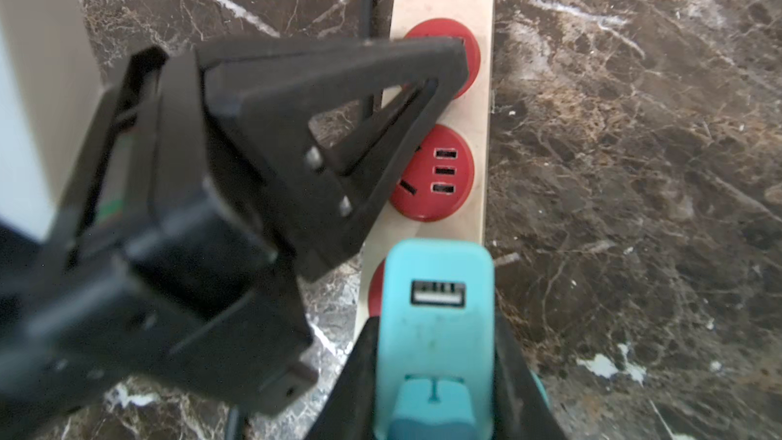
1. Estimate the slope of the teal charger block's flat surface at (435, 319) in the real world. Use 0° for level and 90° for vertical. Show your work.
Normal (right, down, forward): (-0.12, -0.09, -0.99)
Up: (-0.29, -0.04, -0.96)
Result: 10 degrees
